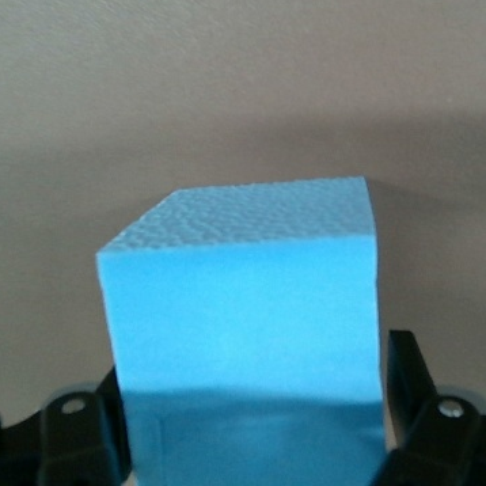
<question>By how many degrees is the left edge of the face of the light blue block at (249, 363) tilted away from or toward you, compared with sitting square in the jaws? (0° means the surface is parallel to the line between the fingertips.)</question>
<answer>1 degree toward me.</answer>
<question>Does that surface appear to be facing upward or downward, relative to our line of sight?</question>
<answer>Downward.</answer>
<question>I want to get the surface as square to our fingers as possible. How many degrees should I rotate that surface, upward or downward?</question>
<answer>Turn it 3 degrees upward.</answer>
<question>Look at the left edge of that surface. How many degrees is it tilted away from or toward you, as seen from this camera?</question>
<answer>6 degrees away from me.</answer>
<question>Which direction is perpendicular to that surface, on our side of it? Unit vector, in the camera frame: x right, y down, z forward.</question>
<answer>(-0.10, 0.32, -0.94)</answer>
